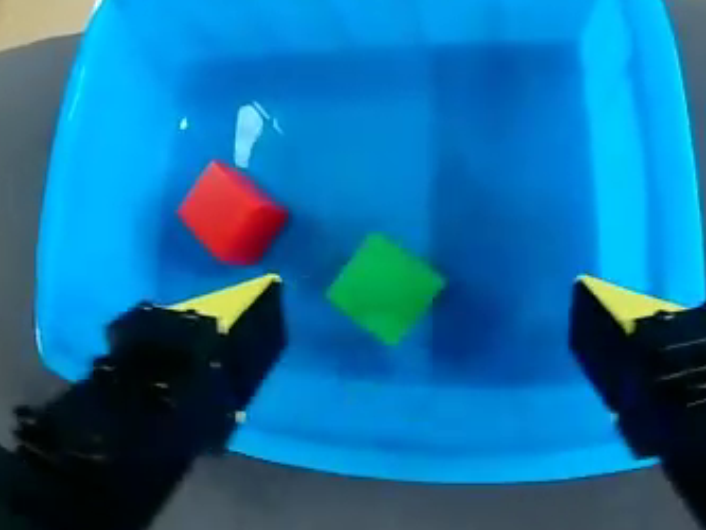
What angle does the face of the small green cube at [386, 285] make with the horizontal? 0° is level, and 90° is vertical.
7°.

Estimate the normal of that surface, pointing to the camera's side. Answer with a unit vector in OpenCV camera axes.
[-0.16, -0.05, -0.99]

